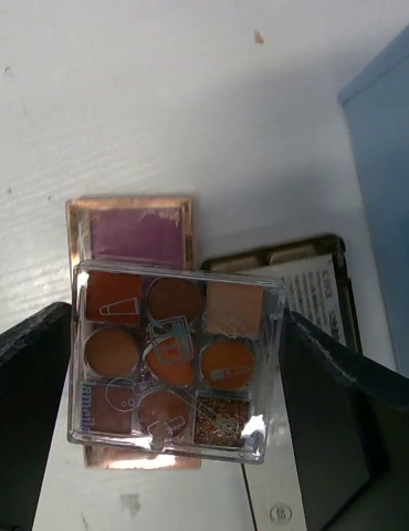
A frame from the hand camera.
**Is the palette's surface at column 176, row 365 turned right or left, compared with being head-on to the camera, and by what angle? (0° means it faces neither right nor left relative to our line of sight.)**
Left by 3 deg.

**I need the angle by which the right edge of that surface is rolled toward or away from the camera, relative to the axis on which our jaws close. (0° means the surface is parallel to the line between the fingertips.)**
Toward by 1 deg.

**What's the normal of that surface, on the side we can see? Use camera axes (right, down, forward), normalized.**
(0.01, 0.02, -1.00)

